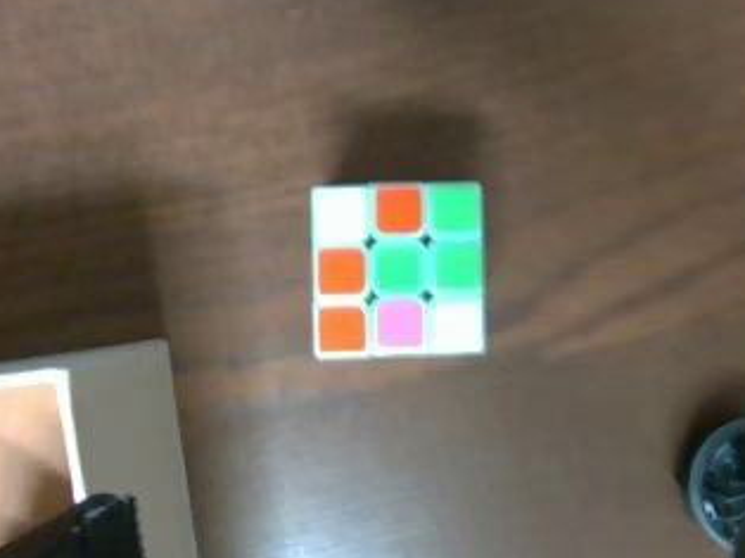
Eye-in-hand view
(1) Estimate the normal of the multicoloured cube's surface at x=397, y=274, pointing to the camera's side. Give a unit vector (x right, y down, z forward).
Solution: (0.01, -0.02, -1.00)
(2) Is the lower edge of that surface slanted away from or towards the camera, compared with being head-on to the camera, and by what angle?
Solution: towards by 1 deg
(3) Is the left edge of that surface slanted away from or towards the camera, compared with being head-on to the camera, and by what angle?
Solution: towards by 2 deg
